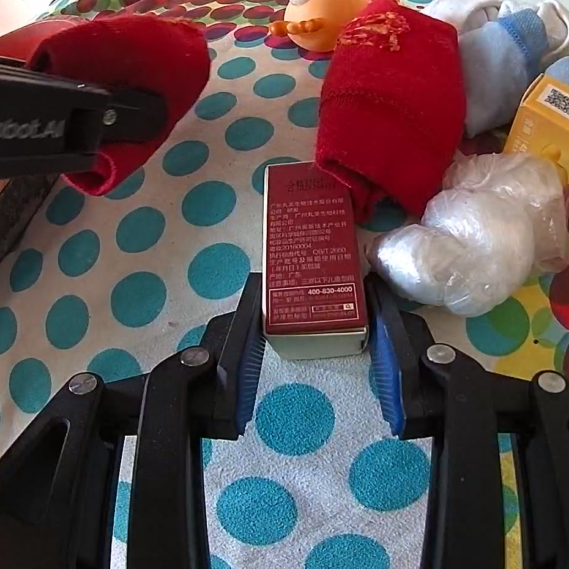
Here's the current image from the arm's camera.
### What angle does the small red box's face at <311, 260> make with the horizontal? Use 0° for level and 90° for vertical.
3°.

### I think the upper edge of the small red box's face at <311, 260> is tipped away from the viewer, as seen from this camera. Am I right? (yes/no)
Yes.

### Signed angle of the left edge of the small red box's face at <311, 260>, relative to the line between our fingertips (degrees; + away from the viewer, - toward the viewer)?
2

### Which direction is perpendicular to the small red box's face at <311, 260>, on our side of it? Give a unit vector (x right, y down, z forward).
(-0.10, -0.39, -0.92)

